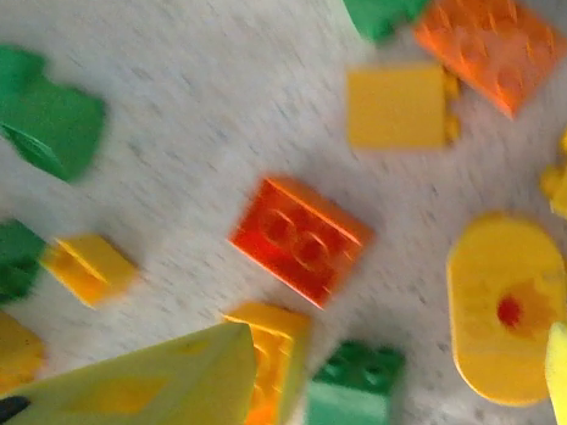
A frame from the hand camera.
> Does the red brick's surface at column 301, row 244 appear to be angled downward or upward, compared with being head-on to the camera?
down
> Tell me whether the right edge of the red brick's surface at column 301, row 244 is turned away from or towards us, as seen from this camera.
towards
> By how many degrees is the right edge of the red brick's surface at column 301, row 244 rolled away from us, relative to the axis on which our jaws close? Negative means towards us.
-13
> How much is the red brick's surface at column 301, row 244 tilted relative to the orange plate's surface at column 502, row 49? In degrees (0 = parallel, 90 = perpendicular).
5 degrees
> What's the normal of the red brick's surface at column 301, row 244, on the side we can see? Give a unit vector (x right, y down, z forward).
(-0.44, 0.09, -0.89)
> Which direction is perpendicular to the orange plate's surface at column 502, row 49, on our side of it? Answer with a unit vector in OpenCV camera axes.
(-0.44, 0.18, -0.88)
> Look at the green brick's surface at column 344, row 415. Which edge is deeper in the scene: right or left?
left
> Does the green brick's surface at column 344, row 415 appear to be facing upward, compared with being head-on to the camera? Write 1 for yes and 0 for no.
0
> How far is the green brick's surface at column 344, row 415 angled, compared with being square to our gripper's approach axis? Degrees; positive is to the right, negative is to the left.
-13
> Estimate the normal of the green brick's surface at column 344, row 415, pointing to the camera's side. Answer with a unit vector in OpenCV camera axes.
(-0.43, 0.13, -0.89)
